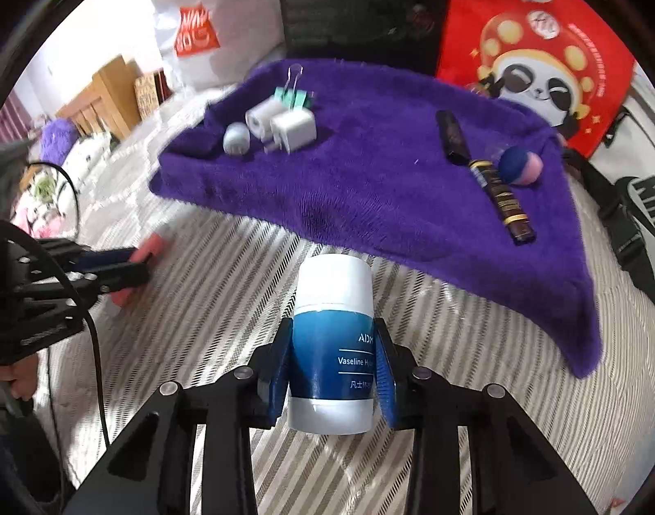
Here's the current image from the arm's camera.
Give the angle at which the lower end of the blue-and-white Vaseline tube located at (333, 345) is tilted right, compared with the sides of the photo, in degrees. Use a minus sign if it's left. -1
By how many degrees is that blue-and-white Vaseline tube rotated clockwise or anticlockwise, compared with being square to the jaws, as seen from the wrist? 1 deg clockwise.
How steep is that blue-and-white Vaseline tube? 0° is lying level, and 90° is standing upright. 1 deg.
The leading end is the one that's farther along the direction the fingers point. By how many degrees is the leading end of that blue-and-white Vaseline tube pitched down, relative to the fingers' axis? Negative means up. -50
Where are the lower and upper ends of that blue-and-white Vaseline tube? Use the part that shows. (332, 435) and (333, 253)
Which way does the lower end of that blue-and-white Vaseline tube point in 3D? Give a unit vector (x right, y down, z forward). (-0.02, 0.90, -0.43)
